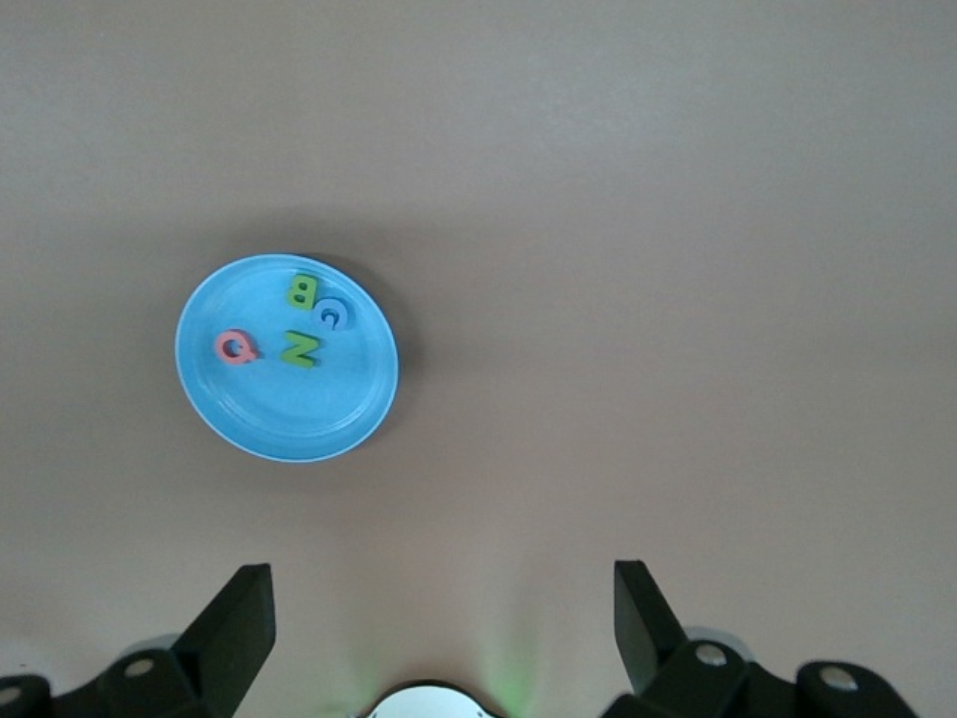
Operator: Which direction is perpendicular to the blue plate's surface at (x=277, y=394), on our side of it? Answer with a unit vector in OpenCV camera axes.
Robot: (0.02, 0.32, -0.95)
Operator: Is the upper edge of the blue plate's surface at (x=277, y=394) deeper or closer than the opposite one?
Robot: closer
